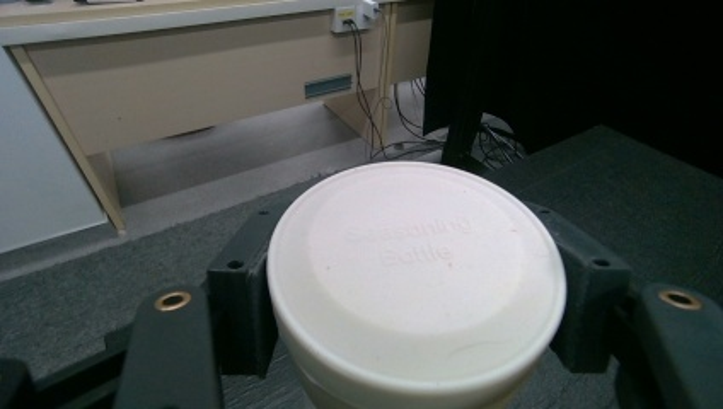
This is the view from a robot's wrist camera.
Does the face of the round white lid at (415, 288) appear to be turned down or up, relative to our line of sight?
up
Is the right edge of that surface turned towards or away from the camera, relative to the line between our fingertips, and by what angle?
0 degrees
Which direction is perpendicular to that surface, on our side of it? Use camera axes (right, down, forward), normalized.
x=0.00, y=-0.74, z=-0.67
